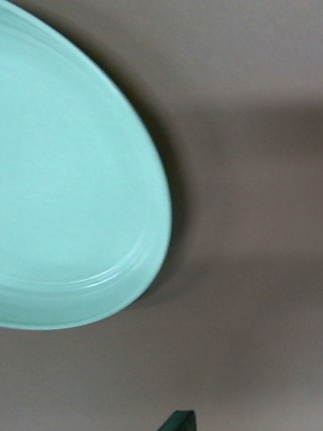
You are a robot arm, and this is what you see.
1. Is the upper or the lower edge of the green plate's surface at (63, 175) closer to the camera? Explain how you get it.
Normal (right, down, forward): x=-0.35, y=0.38, z=-0.86
Result: The upper edge.
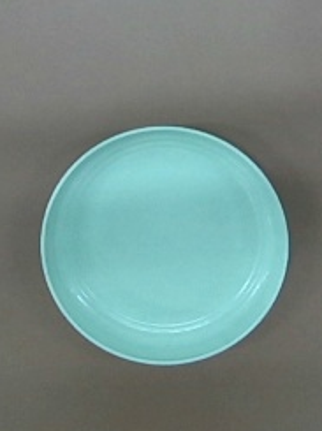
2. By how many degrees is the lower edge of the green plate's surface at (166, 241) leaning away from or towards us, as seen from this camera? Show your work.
Normal (right, down, forward): x=-0.03, y=0.29, z=-0.96
Result: 19 degrees away from us.
